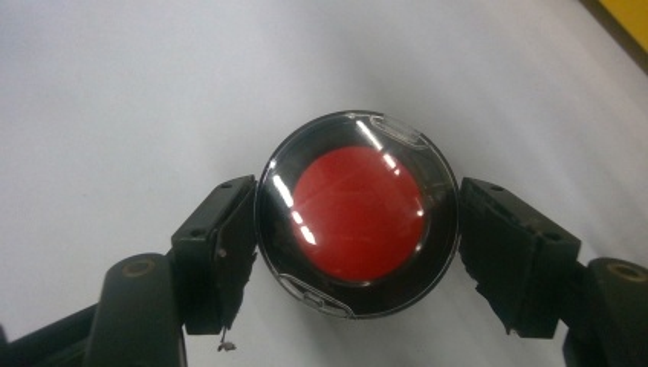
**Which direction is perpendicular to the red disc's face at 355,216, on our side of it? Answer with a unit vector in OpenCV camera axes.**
x=0.02, y=-0.12, z=-0.99

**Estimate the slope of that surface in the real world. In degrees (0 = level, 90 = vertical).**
4 degrees

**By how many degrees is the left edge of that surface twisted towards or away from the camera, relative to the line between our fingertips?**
1 degree towards

